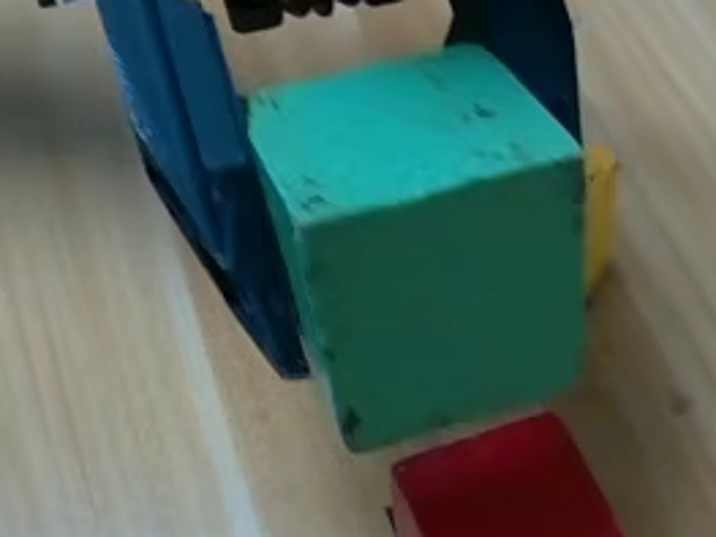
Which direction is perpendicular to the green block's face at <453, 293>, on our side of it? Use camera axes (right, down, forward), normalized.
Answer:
x=0.27, y=0.45, z=-0.85
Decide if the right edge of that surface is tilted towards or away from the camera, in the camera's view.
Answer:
away
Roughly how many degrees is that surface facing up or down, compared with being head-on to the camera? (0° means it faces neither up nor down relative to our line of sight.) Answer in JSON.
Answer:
{"direction": "down", "degrees": 30}
